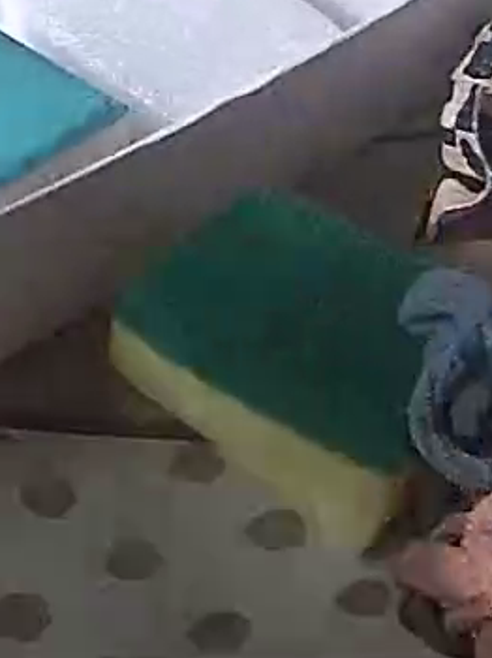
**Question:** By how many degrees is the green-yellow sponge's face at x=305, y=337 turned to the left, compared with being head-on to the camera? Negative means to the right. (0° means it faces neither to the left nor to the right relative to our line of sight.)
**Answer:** 2

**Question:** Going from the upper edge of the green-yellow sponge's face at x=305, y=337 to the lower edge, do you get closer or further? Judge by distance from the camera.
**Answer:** closer

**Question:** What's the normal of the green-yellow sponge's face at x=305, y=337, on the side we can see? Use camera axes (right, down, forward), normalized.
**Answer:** (-0.06, -0.62, -0.79)

